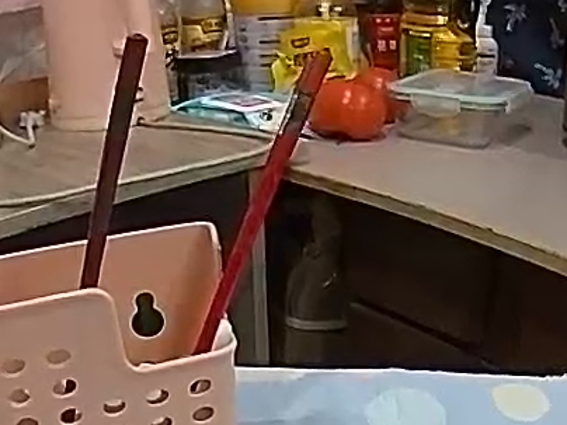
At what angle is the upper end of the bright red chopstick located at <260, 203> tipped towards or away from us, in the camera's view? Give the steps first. Ends: upper <323, 52>; lower <199, 356>
Axis, lower to upper (right, down, forward): x=0.37, y=-0.93, z=-0.01
Result: Towards by 1 deg.
